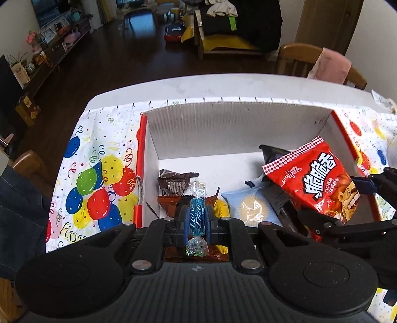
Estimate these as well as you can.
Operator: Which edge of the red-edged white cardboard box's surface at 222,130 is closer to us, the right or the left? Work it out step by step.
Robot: Normal (right, down, forward): (0.08, 0.81, -0.58)
Result: the left edge
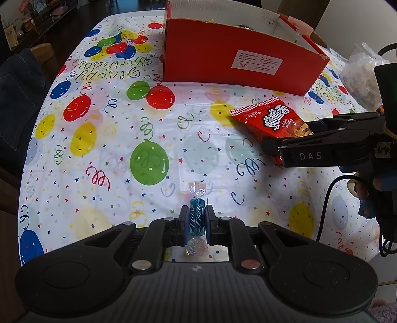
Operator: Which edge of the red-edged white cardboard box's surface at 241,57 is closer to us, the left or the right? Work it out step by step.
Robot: Normal (right, down, forward): (0.12, 0.91, -0.40)
Result: the left edge
